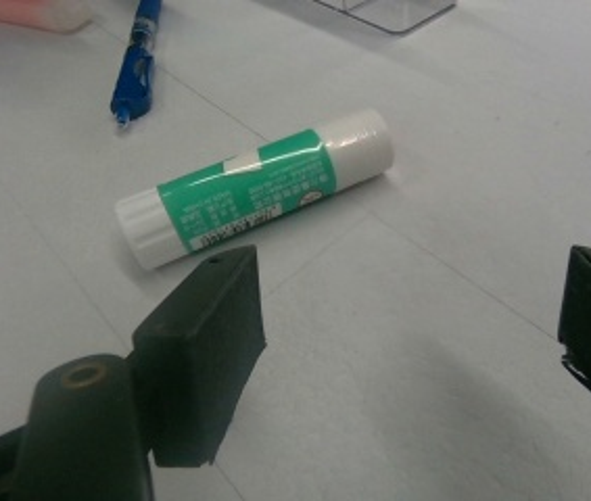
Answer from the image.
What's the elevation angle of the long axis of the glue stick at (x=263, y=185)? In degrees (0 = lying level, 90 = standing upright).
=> 1 degree.
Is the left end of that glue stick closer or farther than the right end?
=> Closer.
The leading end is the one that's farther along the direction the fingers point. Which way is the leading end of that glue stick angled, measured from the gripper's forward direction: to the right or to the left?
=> Right.
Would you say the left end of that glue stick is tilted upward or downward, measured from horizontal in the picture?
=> Down.
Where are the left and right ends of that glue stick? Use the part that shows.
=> (x=127, y=242) and (x=387, y=133)
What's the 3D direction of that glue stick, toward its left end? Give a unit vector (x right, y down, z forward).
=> x=-0.89, y=0.43, z=-0.16
